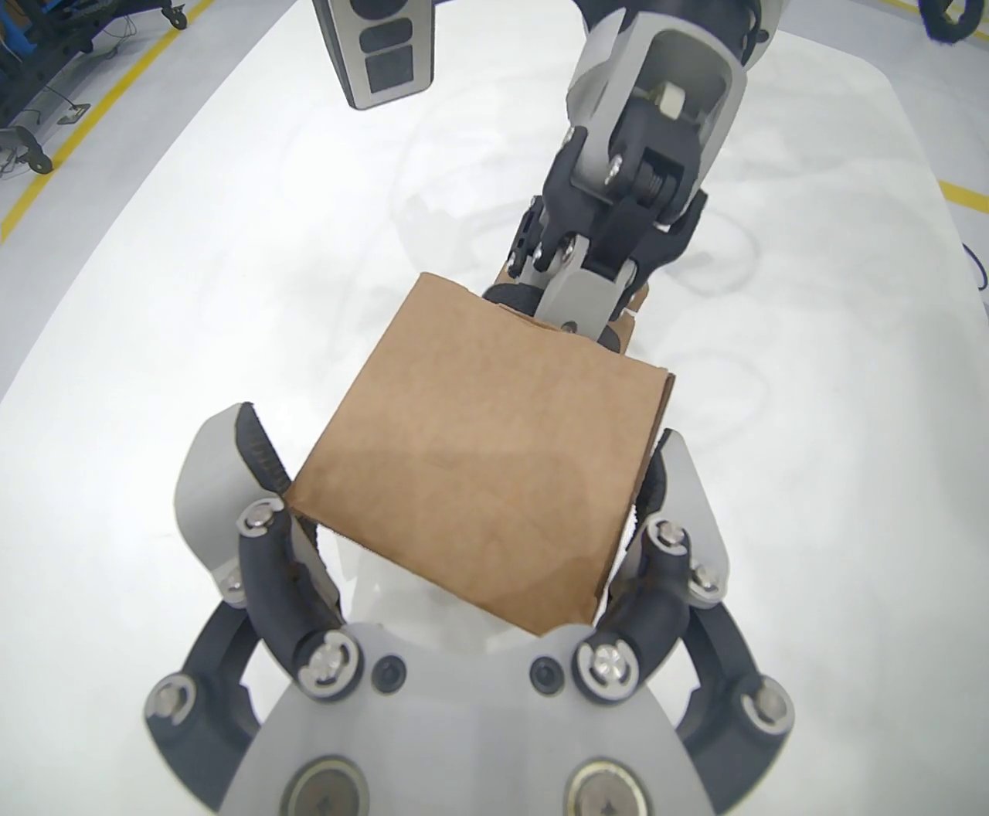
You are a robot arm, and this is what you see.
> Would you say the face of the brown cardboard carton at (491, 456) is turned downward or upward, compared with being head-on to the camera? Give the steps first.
Normal (right, down, forward): x=0.07, y=-0.39, z=-0.92
Result: up
